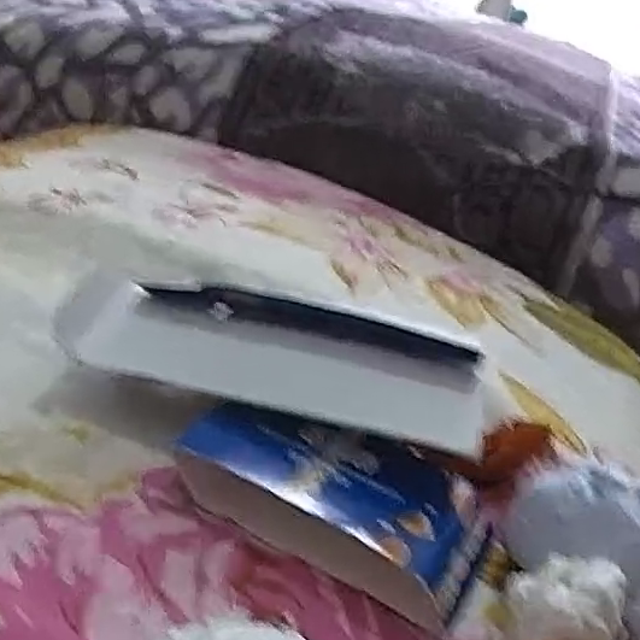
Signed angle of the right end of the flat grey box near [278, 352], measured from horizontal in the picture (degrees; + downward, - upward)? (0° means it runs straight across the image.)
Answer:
13
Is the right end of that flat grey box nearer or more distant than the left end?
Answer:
nearer
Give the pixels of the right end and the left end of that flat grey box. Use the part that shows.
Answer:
[488, 413] and [64, 312]
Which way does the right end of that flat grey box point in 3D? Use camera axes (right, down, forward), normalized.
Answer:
x=0.95, y=0.21, z=-0.24
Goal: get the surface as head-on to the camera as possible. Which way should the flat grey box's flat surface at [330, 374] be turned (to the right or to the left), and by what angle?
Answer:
turn it 1 degree left
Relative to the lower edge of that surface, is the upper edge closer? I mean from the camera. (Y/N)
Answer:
N
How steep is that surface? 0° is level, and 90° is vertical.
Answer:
17 degrees
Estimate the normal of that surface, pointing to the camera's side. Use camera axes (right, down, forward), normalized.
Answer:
x=-0.01, y=-0.75, z=-0.66
